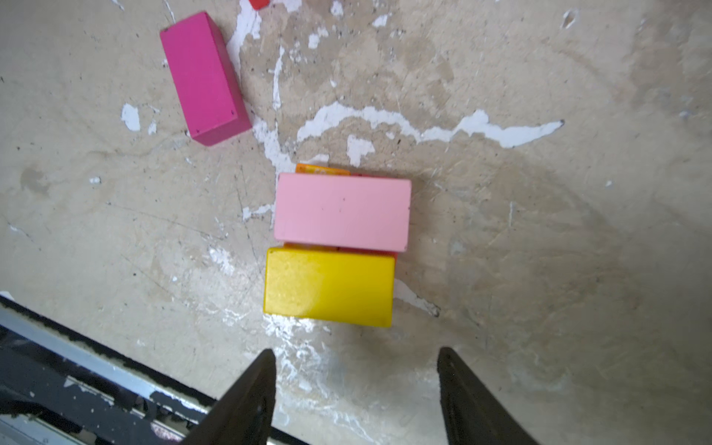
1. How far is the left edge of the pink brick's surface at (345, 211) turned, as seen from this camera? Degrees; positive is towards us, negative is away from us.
-7
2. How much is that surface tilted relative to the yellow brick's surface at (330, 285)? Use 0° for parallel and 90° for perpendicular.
1 degree
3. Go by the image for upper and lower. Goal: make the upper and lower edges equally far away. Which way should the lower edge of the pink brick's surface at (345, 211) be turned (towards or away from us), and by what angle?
Turn it away from us by 3 degrees
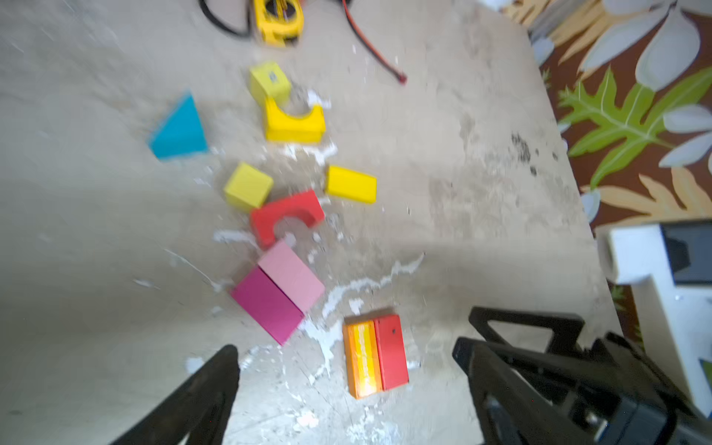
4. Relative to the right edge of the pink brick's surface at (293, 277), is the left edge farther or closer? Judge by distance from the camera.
Closer
